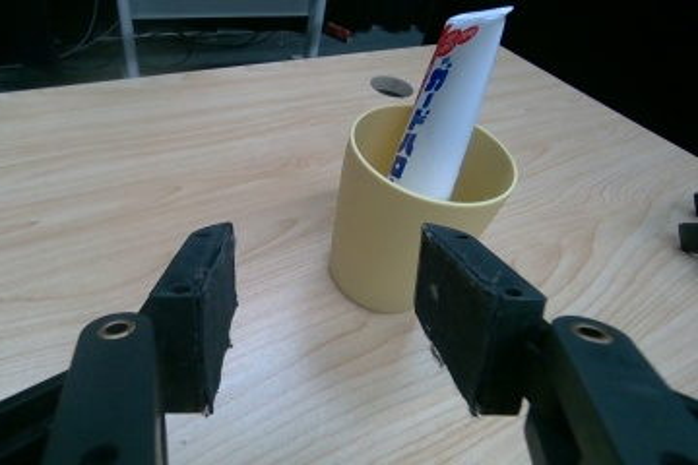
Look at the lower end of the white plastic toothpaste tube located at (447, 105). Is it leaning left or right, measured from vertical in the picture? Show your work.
Ends: lower (418, 194); upper (481, 1)
Result: left
